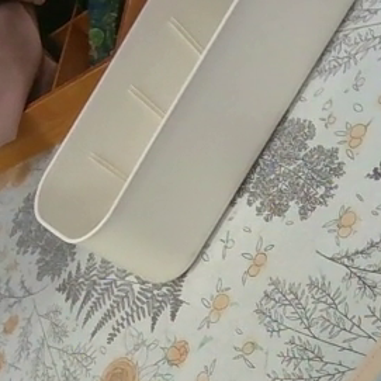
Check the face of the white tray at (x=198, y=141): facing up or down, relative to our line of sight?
Down.

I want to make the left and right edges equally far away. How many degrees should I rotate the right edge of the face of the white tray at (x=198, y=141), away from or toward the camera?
Turn it toward the camera by 37 degrees.

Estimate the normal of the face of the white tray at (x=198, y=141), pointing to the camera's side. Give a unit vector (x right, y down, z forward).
x=0.58, y=0.26, z=-0.77

